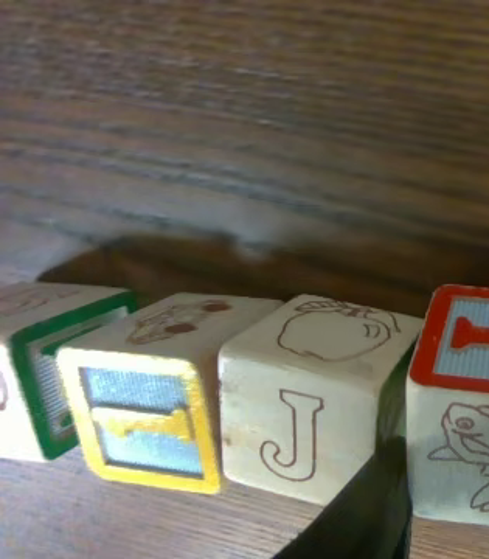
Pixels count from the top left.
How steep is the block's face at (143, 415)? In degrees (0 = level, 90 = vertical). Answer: 2°.
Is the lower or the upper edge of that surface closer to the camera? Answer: Upper.
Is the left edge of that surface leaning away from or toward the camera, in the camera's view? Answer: Away.
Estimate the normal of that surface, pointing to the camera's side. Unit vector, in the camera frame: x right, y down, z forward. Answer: (-0.55, 0.32, -0.77)
